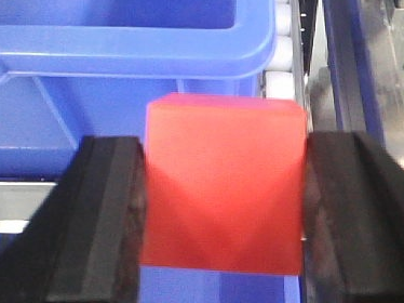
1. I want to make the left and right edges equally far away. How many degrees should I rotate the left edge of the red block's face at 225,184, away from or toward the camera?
Turn it 2 degrees toward the camera.
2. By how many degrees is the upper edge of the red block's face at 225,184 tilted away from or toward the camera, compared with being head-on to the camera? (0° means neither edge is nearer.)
21 degrees toward.
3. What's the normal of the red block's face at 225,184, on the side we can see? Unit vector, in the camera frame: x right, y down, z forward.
(-0.08, 0.31, -0.95)
